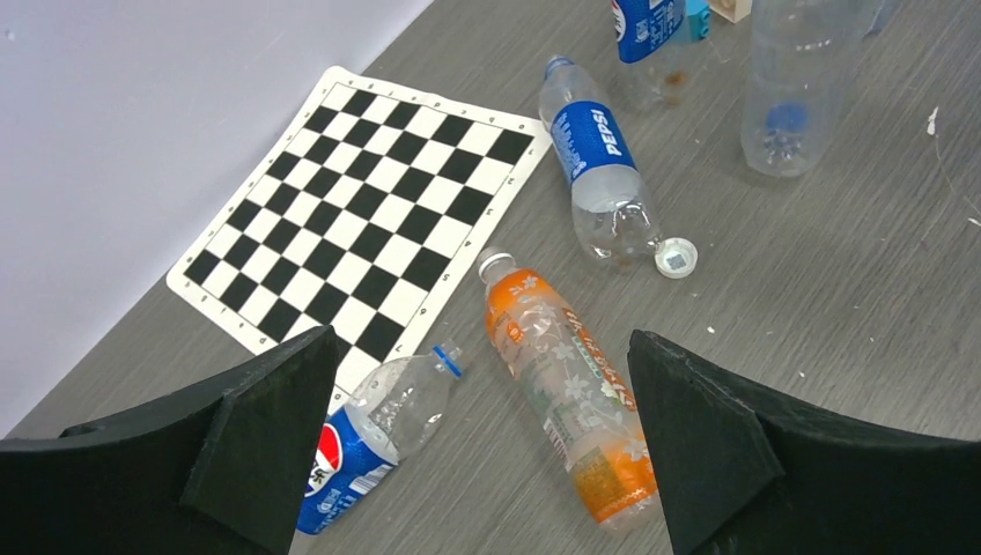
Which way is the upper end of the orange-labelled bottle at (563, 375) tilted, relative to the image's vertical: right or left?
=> Left.
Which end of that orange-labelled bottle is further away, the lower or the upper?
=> The upper end.
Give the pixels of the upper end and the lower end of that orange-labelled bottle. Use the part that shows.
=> (493, 245) and (644, 523)
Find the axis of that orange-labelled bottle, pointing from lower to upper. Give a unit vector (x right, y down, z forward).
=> (-0.38, -0.74, 0.55)
